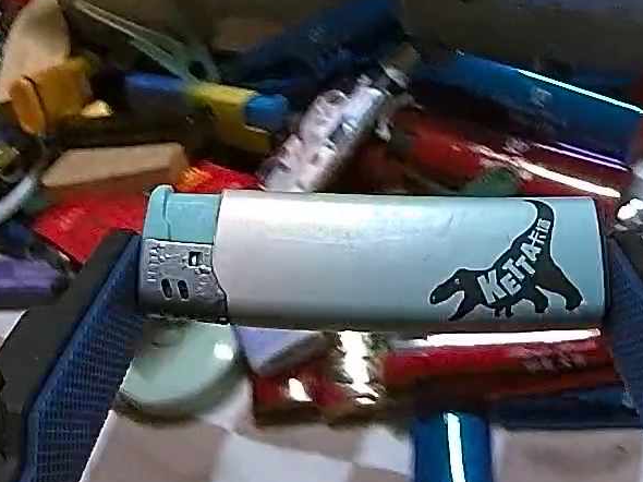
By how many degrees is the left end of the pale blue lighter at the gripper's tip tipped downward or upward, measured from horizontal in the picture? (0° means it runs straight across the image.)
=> 1 degree upward
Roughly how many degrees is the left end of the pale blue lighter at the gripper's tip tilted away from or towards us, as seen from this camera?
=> 4 degrees away from us
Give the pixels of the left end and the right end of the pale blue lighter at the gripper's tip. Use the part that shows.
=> (136,256) and (607,261)
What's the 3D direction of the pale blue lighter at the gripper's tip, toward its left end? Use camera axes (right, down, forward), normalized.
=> (-0.99, -0.02, 0.13)
